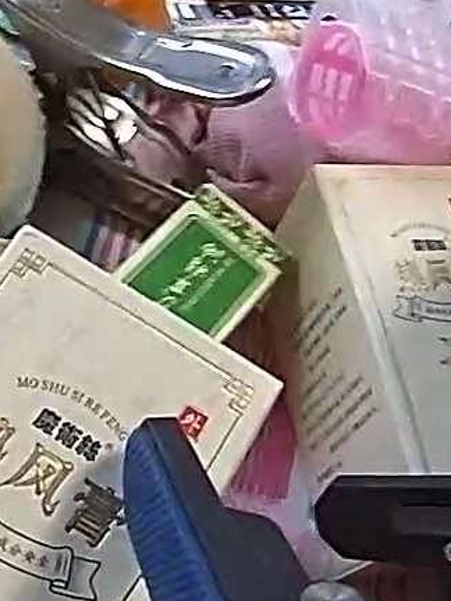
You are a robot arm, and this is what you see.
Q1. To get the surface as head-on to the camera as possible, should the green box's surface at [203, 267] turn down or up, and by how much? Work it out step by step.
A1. Normal (right, down, forward): x=0.33, y=-0.50, z=-0.80
Result: Turn it 34° down.

